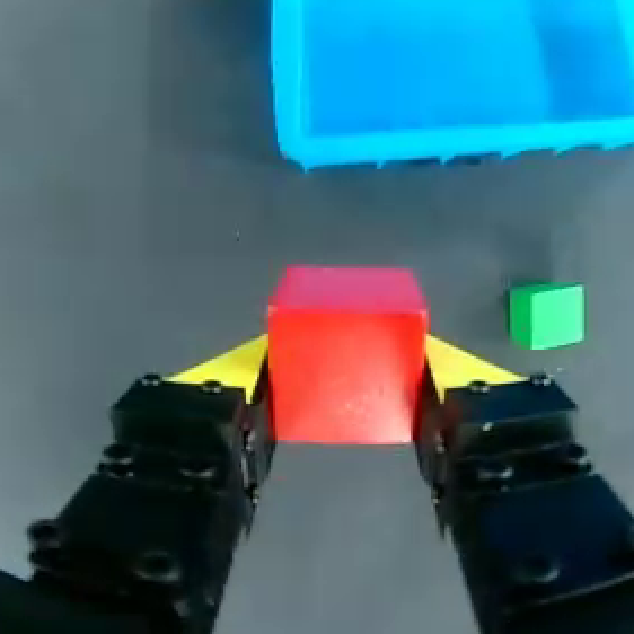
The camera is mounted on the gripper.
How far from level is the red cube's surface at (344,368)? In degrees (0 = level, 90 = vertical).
11°
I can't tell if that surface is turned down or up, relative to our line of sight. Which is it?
Down
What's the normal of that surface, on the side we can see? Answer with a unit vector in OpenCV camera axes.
(-0.09, 0.33, -0.94)
